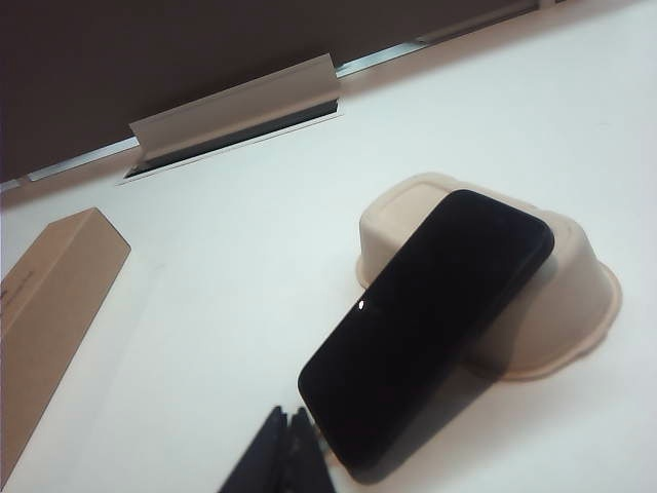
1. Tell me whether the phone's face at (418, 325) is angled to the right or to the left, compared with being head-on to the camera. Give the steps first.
Normal (right, down, forward): x=-0.60, y=-0.50, z=-0.63
Result: left
